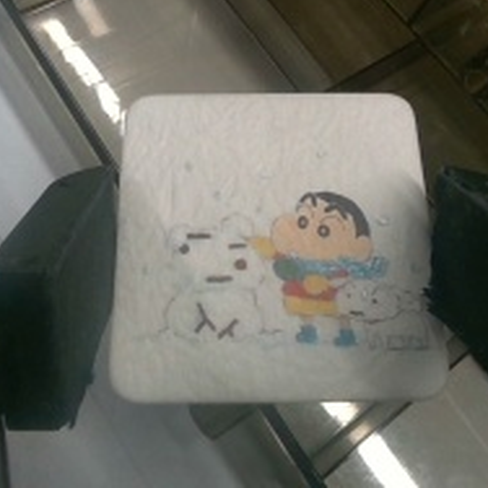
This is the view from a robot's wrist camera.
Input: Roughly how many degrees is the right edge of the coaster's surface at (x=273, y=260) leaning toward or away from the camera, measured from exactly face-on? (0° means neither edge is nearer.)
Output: 4° away from the camera
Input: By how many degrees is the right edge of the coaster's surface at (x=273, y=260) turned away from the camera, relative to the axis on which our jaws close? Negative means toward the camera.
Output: -1
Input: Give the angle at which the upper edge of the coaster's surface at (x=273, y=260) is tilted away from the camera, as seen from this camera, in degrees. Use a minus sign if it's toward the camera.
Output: 12
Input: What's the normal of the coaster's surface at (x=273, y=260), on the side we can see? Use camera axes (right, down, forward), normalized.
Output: x=0.02, y=-0.23, z=-0.97
